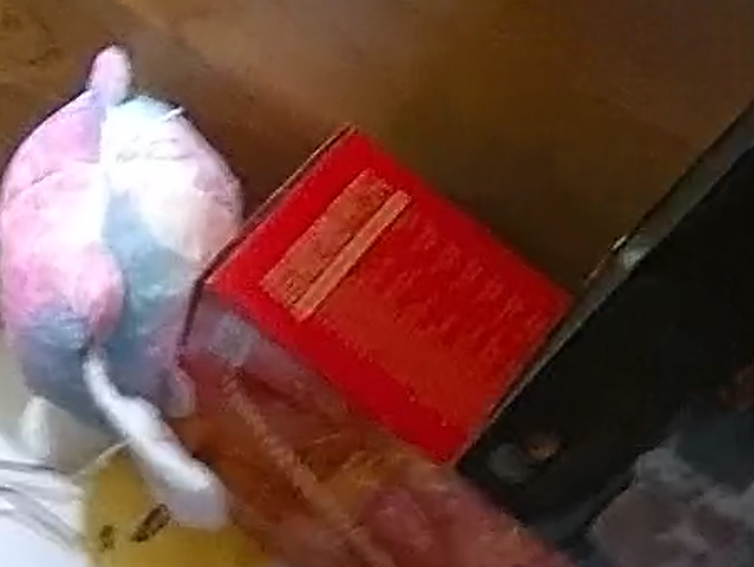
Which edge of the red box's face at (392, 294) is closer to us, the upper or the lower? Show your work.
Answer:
Normal (right, down, forward): (0.26, -0.43, -0.86)
Result: Lower.
